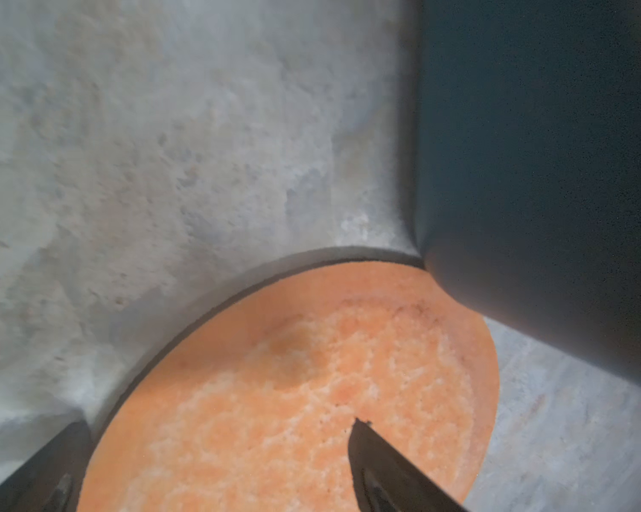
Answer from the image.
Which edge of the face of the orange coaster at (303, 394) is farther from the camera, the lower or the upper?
Lower

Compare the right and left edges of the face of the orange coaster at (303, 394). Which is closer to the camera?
Left

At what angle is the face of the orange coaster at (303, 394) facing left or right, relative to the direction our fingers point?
Right by 16°

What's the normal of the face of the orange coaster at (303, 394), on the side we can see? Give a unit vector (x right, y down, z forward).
(0.56, 0.25, -0.79)

